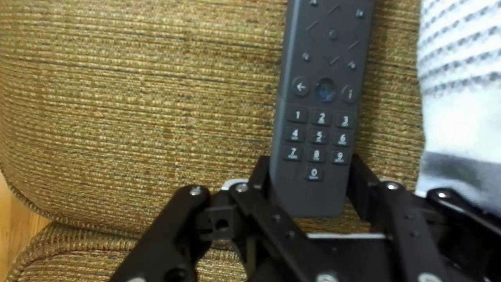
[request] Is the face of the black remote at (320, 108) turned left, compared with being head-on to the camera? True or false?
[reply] false
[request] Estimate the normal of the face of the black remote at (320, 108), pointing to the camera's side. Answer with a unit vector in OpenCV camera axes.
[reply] (0.08, 0.06, -0.99)
